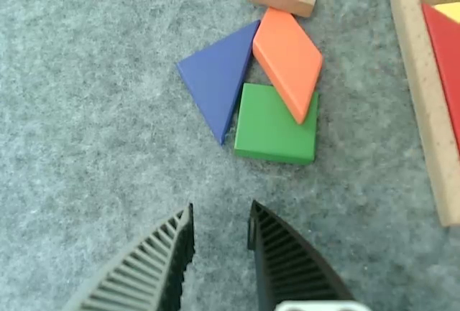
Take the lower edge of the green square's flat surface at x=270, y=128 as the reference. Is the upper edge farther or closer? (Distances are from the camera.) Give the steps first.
Normal (right, down, forward): [0.00, -0.30, -0.95]
Result: Farther
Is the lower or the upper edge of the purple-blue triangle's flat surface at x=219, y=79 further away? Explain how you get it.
Normal (right, down, forward): [-0.02, -0.25, -0.97]
Result: The upper edge
